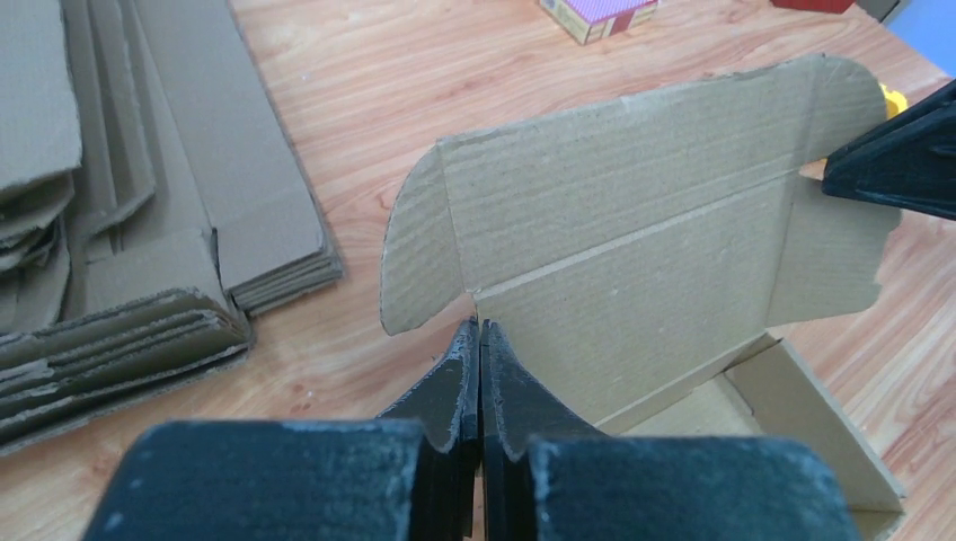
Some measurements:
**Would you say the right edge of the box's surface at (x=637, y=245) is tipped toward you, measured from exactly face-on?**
No

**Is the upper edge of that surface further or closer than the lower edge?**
Closer

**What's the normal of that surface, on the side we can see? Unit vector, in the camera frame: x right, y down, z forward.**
x=0.46, y=0.37, z=-0.81

